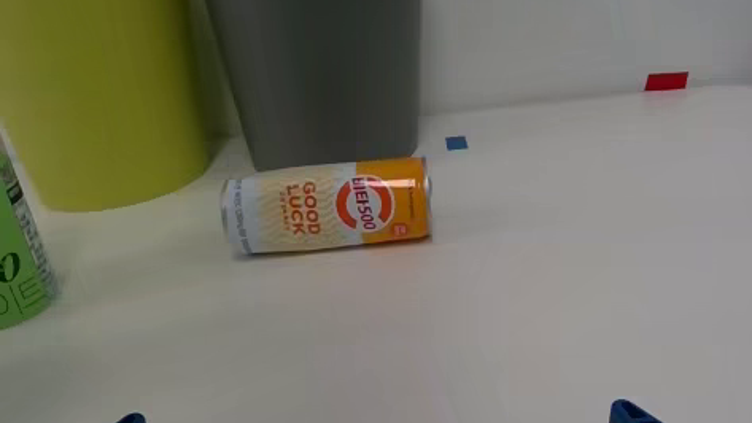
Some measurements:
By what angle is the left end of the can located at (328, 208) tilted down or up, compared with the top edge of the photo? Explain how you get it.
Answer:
Ends: left (222, 221); right (431, 195)
Result: 7° down
